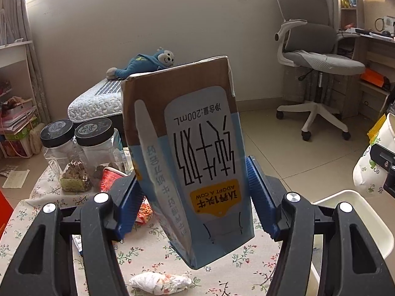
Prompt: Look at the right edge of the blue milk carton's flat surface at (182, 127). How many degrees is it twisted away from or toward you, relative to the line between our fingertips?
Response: Away by 21°

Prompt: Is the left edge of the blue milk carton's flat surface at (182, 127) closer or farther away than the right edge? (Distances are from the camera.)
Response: Closer

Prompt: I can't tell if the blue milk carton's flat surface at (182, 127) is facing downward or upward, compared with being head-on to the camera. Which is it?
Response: Down

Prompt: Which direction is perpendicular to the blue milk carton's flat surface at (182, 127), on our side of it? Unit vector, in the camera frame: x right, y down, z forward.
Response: x=0.36, y=0.30, z=-0.88

